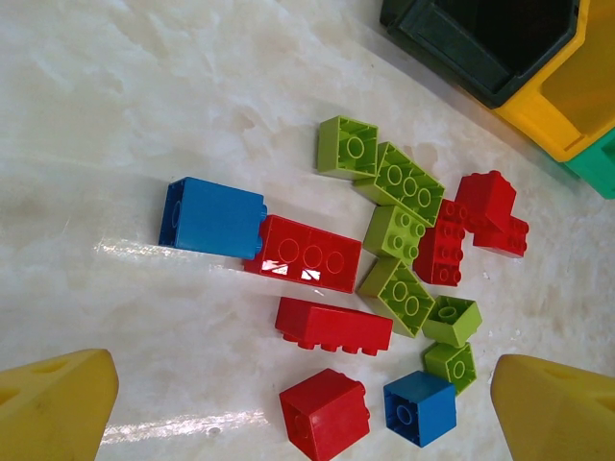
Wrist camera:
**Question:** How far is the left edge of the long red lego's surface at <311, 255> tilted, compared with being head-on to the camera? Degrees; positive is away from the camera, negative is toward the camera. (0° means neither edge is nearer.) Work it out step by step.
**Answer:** Normal (right, down, forward): (0.55, 0.08, -0.83)
Result: -34

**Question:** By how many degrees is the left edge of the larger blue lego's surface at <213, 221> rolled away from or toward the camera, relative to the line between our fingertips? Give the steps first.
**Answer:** Normal (right, down, forward): (0.56, -0.03, -0.83)
Line between the fingertips: (1.00, 0.01, 0.01)
Result: Toward by 33°.

